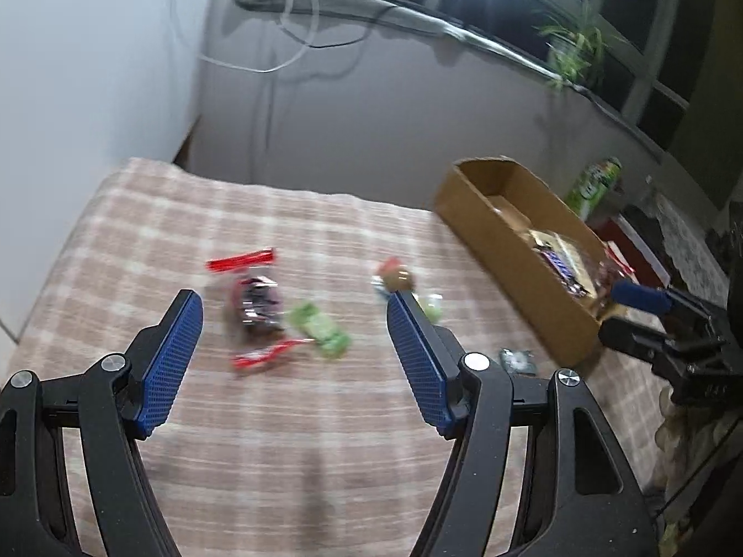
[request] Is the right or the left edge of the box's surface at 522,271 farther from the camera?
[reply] Left.
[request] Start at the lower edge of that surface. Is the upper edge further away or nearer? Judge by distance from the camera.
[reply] Nearer.
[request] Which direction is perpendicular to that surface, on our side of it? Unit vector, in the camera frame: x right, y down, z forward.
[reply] [-0.83, 0.32, -0.45]
